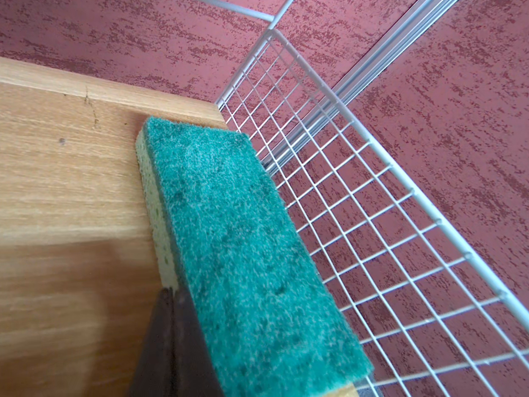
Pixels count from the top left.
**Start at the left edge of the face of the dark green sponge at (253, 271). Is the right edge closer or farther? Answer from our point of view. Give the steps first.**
Normal (right, down, forward): [0.57, -0.58, -0.59]
Result: farther

